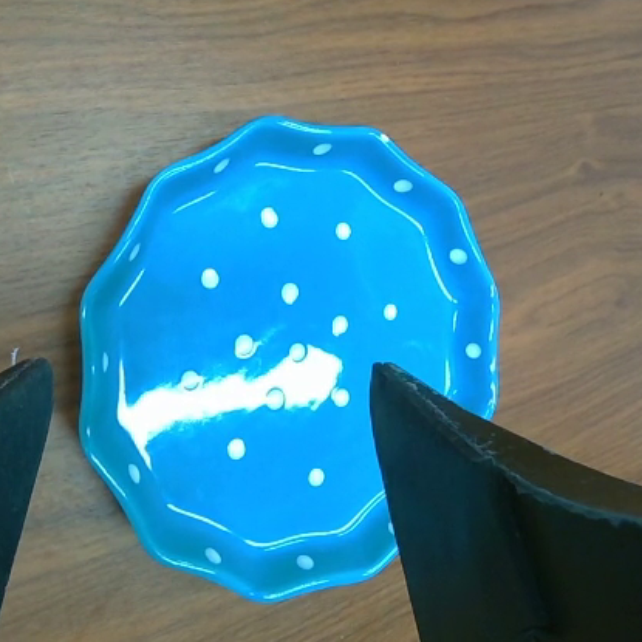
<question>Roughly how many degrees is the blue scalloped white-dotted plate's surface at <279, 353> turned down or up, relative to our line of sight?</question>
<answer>down by 8°</answer>
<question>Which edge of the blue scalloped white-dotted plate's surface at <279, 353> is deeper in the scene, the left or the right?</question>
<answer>the right edge</answer>
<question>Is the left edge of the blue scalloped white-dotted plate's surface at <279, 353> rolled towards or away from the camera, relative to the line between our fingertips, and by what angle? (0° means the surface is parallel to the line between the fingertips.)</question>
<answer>towards the camera by 23°</answer>
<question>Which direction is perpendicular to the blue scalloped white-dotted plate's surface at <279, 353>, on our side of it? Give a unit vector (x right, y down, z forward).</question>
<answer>x=0.52, y=0.08, z=-0.85</answer>
